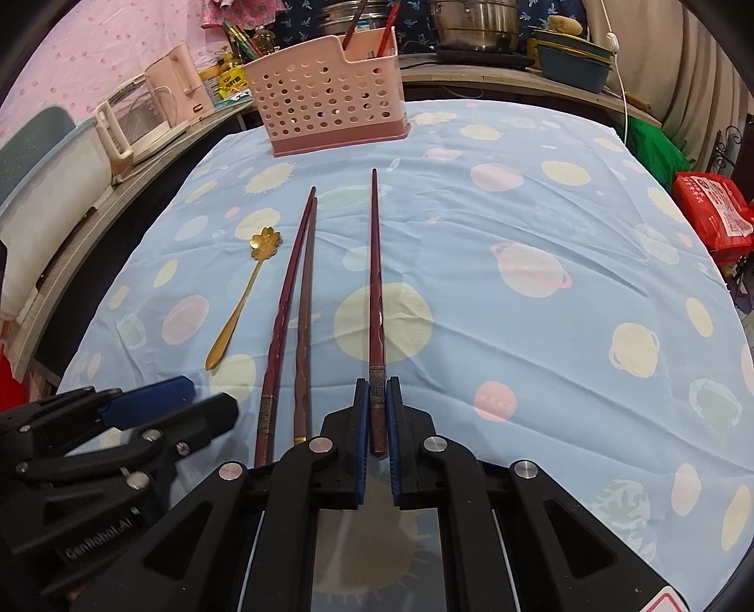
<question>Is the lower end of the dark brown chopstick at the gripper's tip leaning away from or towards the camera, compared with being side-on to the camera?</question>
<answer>towards</answer>
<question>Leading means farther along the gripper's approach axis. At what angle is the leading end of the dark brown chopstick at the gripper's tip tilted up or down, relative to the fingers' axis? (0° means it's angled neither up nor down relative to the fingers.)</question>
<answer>up by 39°</answer>
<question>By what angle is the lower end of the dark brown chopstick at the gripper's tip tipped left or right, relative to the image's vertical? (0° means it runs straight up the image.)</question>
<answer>right by 1°</answer>
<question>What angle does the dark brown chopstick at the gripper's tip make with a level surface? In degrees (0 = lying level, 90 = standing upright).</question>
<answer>2°</answer>
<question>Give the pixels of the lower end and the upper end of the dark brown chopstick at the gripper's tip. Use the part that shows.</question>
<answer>[379, 457] and [374, 169]</answer>
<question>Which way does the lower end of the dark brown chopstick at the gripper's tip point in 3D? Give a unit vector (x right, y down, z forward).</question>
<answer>(0.02, 0.78, -0.62)</answer>
